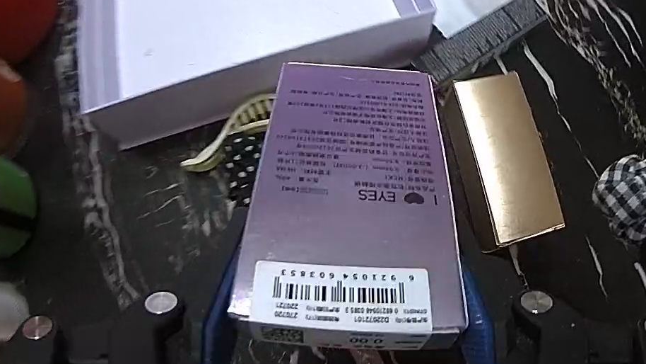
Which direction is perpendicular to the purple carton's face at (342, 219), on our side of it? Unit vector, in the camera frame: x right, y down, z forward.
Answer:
[0.05, -0.57, -0.82]
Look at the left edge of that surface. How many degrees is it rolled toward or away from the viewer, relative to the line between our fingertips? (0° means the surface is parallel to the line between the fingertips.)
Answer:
4° toward
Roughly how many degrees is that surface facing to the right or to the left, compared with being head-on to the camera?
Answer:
6° right
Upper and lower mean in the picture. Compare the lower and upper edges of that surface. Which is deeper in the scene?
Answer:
upper
